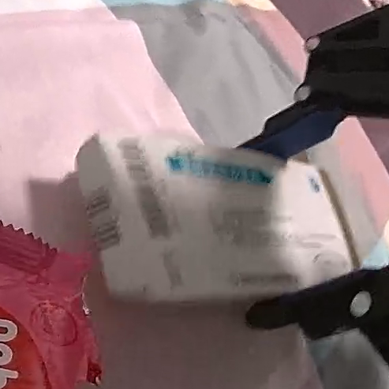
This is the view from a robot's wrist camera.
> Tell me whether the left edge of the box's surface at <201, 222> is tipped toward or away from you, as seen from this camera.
Toward.
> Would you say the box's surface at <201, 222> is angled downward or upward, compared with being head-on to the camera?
Up.
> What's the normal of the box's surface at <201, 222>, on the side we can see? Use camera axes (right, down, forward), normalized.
(0.56, -0.53, -0.64)
